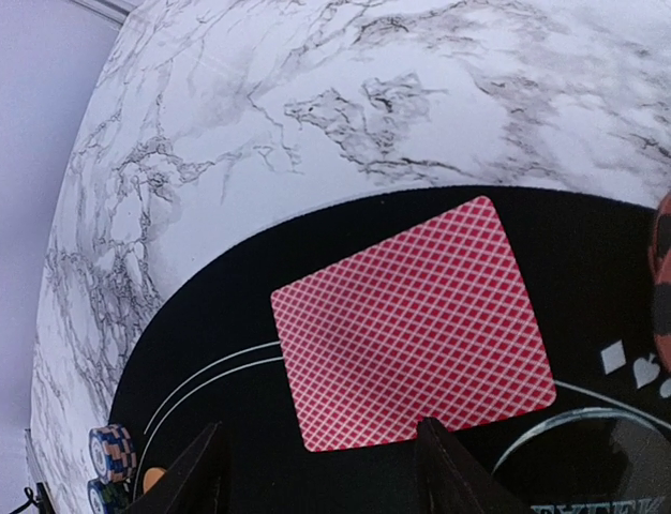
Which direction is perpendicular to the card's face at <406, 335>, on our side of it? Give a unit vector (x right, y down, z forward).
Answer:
(-0.54, -0.17, -0.83)
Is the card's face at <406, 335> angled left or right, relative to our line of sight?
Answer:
Left
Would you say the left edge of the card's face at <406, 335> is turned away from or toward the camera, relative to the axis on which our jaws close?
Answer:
Away
